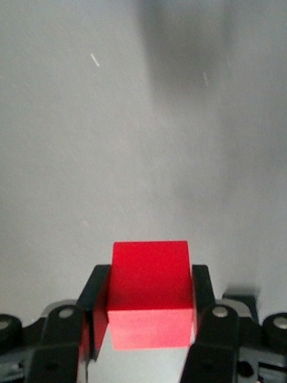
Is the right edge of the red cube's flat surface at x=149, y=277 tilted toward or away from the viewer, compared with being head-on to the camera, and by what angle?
2° toward
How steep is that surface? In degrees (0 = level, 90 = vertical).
83°
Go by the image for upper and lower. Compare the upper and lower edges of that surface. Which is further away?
Upper
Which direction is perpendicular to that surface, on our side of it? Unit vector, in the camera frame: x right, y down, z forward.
(-0.04, -0.69, -0.73)
